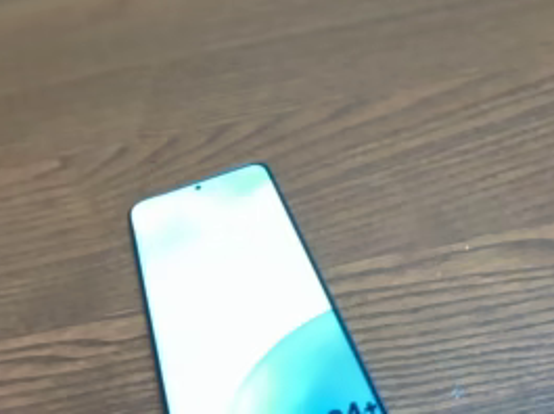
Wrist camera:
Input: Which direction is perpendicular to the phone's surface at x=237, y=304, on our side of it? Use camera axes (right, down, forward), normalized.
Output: [-0.15, -0.71, -0.69]
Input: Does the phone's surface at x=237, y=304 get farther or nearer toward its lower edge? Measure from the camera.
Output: nearer
